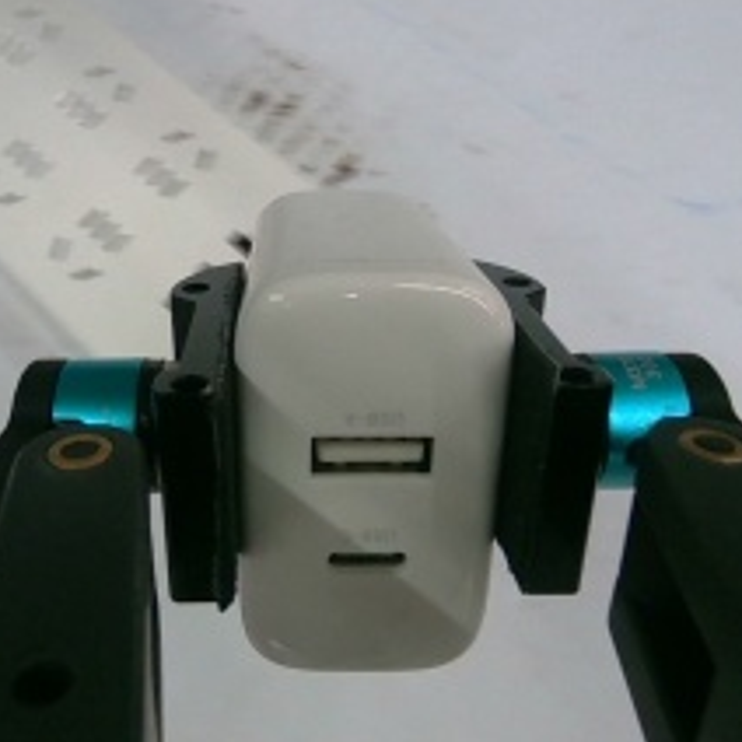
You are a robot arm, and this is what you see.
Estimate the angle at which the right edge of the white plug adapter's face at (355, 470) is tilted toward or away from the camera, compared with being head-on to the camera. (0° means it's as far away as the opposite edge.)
7 degrees away from the camera
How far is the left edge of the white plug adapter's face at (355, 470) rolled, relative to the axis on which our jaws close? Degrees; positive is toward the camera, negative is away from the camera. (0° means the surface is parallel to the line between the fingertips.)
1
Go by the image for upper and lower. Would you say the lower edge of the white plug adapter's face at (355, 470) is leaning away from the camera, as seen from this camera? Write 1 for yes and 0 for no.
1
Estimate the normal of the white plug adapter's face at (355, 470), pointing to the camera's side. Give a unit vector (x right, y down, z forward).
[0.13, 0.34, -0.93]
